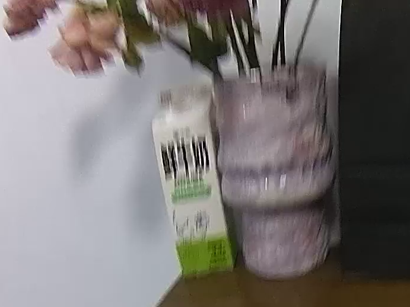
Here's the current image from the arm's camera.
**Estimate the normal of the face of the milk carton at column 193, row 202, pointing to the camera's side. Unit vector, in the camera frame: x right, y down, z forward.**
[-0.20, 0.20, -0.96]

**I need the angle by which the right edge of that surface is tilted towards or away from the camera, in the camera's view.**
towards by 13 degrees

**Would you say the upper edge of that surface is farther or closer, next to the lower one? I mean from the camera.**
closer

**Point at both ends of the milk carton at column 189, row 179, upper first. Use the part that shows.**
column 178, row 83 and column 208, row 275

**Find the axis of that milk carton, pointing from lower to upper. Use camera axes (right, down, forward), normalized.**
[-0.17, -0.98, -0.13]

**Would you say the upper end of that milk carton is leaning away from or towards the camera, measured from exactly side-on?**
towards

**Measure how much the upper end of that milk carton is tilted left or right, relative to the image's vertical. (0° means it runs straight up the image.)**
left by 9 degrees

